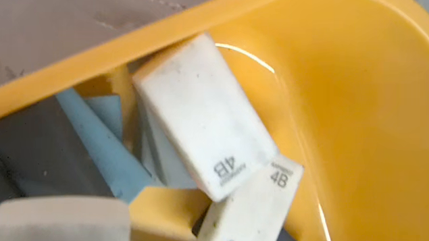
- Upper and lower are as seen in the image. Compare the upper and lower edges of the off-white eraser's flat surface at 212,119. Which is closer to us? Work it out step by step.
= Normal (right, down, forward): x=0.40, y=0.26, z=-0.88
Result: Upper
